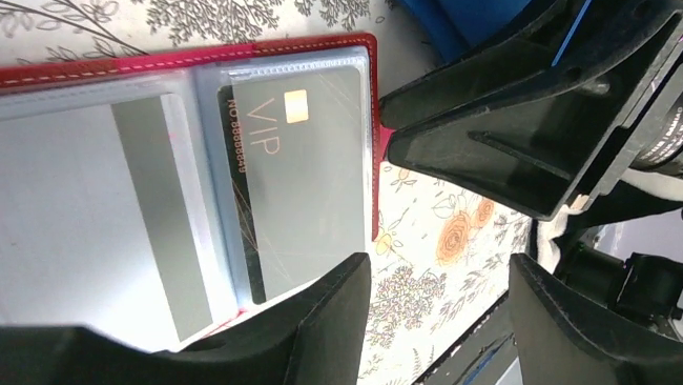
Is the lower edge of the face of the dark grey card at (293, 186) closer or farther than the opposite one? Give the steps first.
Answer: Normal (right, down, forward): (0.62, 0.32, -0.72)
Result: Farther
